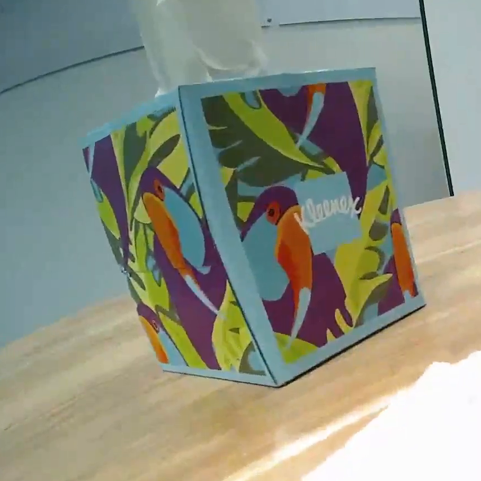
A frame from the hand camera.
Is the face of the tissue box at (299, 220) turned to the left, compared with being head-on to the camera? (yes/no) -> no
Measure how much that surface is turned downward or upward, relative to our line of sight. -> 6 deg upward
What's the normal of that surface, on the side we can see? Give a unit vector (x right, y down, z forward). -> (0.53, -0.08, -0.84)
